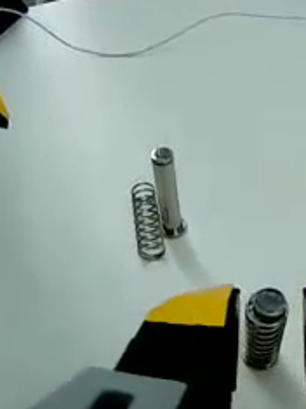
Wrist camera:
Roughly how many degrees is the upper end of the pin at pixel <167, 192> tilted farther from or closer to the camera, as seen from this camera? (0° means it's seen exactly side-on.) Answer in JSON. {"direction": "closer", "degrees": 46}
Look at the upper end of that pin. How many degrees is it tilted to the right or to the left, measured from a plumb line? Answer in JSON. {"direction": "none", "degrees": 0}
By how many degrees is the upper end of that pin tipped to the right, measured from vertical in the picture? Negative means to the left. -9
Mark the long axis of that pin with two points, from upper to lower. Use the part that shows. <160, 146> and <175, 237>
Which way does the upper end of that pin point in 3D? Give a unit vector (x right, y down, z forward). (-0.13, -0.68, -0.72)
